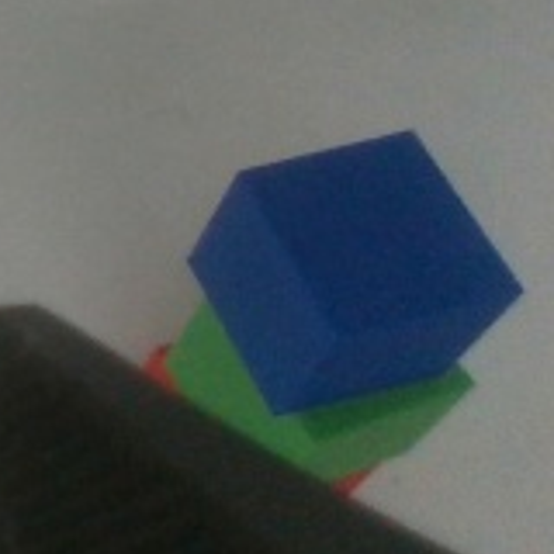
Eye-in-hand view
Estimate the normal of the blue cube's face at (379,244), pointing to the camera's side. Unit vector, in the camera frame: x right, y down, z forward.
x=0.27, y=-0.42, z=-0.87
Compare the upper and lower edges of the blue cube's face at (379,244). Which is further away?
Upper.
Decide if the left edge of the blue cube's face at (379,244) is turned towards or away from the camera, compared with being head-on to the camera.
Towards.
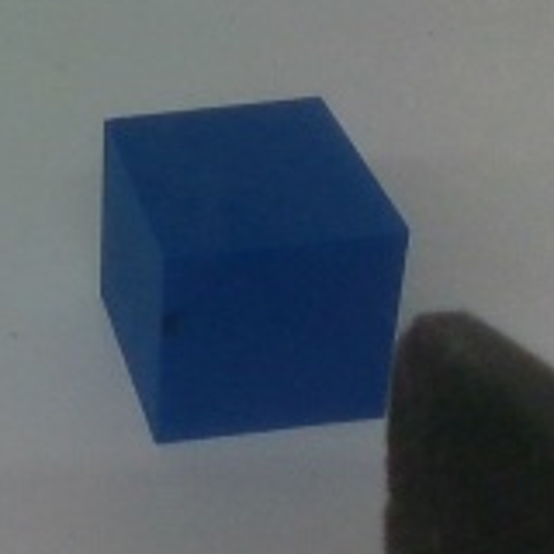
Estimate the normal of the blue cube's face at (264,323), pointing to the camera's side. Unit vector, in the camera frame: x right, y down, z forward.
x=0.26, y=0.66, z=-0.70
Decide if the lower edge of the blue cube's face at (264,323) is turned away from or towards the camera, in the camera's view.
Away.
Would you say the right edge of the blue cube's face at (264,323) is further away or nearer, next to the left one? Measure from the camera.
Further away.
